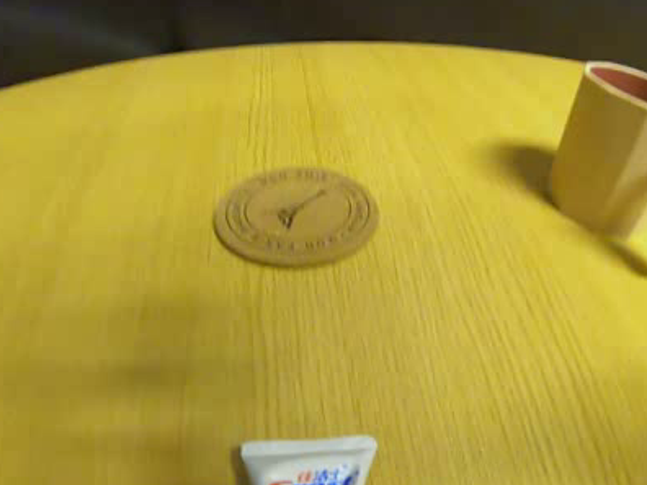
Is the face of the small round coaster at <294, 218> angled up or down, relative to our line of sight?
up

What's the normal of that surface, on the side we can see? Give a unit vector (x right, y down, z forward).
[0.02, -0.74, -0.67]

